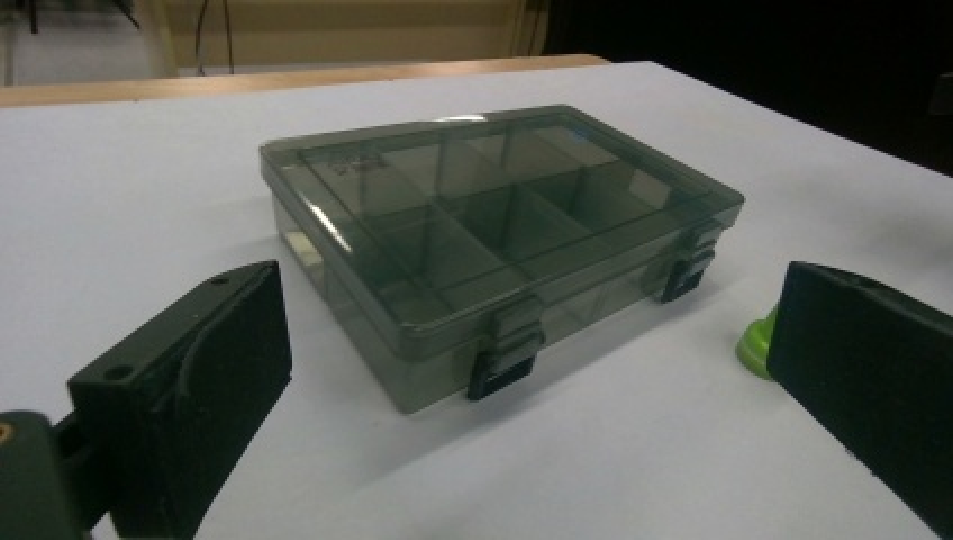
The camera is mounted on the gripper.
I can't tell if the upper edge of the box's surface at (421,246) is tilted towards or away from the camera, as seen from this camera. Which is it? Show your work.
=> Normal (right, down, forward): (0.17, -0.80, -0.58)
Result: away
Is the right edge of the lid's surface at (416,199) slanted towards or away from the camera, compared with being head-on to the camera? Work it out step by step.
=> Normal (right, down, forward): (0.15, -0.80, -0.58)
Result: away
